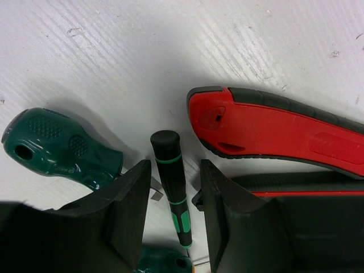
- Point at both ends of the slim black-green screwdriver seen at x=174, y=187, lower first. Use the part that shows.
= x=187, y=251 and x=163, y=130
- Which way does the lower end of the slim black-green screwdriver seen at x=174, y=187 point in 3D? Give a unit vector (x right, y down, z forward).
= [0.14, 0.88, 0.45]
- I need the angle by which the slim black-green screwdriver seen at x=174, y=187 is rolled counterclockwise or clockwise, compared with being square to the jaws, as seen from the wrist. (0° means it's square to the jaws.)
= counterclockwise by 8 deg
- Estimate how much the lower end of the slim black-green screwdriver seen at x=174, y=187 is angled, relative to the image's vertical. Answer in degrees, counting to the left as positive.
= -11
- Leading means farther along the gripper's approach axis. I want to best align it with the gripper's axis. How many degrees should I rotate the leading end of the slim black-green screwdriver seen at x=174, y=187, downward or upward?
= turn it downward by 67 deg
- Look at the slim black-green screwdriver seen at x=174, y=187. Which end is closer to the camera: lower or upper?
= the upper end
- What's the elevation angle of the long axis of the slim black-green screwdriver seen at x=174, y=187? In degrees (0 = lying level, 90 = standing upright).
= 2 deg
